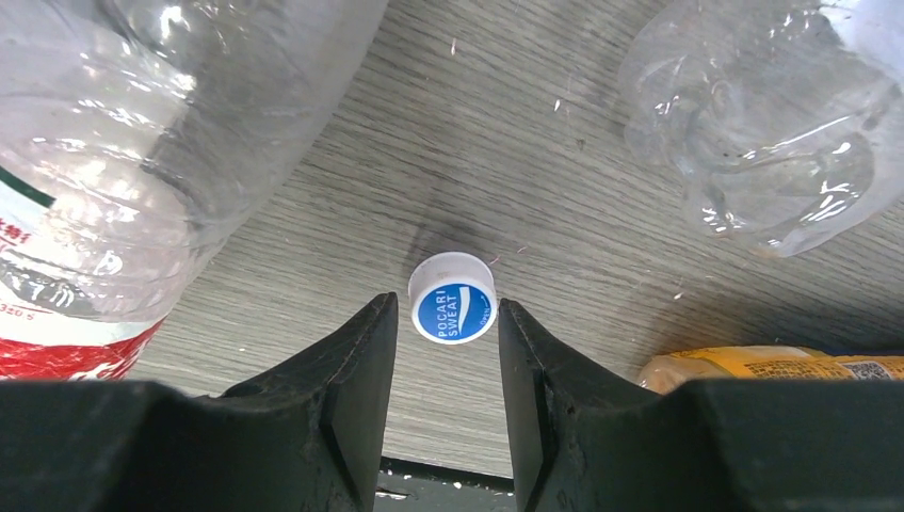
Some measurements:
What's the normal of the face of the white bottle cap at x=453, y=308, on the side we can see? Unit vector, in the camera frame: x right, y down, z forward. [0.11, 0.44, -0.89]
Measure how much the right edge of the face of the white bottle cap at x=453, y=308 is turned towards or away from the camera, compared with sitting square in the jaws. 7° away
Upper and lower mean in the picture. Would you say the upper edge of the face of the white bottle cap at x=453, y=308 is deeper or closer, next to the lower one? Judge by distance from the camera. closer
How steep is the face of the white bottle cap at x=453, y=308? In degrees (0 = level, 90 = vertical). 6°
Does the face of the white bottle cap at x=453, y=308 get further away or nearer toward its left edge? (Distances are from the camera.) nearer
